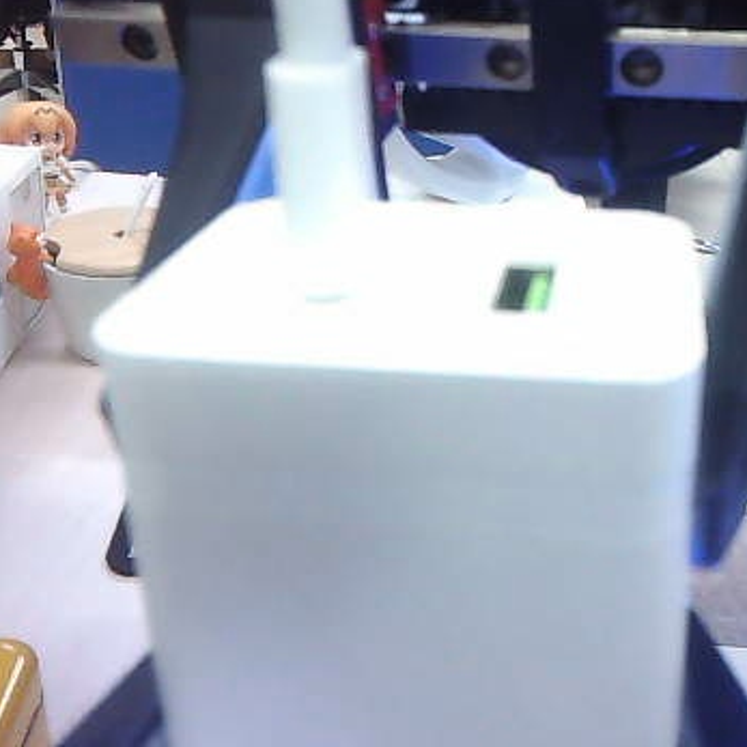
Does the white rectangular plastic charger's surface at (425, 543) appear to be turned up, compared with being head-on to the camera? No
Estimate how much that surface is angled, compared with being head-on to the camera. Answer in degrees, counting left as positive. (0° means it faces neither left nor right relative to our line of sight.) 13
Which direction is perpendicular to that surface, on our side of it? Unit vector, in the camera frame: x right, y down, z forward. x=-0.22, y=0.50, z=-0.84
